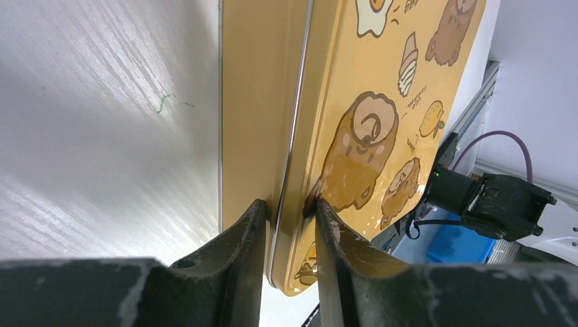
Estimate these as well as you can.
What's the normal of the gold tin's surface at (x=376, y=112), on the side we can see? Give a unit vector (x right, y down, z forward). x=0.71, y=0.37, z=-0.60
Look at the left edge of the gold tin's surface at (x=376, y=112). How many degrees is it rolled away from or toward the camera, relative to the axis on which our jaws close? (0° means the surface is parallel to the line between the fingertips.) toward by 46°
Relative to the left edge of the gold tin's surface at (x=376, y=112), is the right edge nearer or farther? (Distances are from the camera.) farther
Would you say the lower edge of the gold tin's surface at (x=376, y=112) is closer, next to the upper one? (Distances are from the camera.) no
